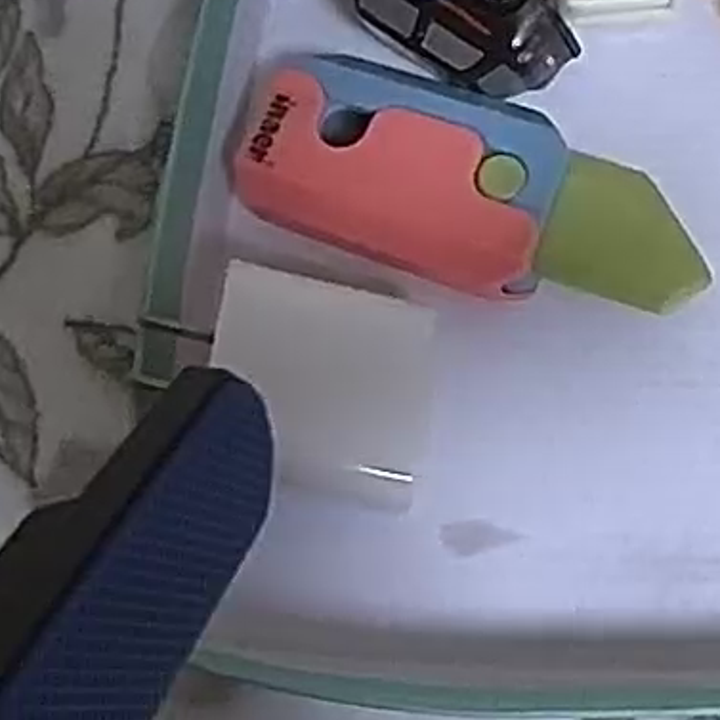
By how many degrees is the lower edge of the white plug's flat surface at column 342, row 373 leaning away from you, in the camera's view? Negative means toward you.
-13

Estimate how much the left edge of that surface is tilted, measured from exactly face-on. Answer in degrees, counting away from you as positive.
-5

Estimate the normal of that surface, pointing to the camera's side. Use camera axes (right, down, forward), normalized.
[0.10, -0.24, -0.97]

